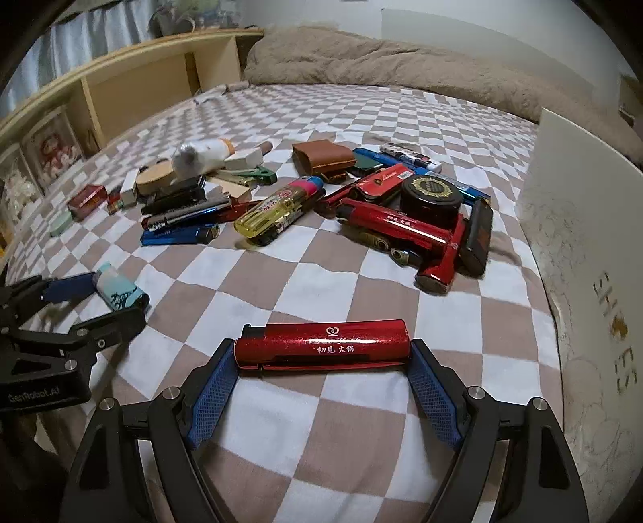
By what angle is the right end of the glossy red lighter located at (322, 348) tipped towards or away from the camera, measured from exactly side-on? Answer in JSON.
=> {"direction": "none", "degrees": 0}
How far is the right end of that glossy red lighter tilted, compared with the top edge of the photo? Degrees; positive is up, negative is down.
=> 2
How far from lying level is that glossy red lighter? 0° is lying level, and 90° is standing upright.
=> 2 degrees.
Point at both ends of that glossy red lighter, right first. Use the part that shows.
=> (409, 341) and (234, 348)
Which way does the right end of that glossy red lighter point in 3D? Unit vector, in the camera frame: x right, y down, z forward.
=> (1.00, -0.03, 0.02)
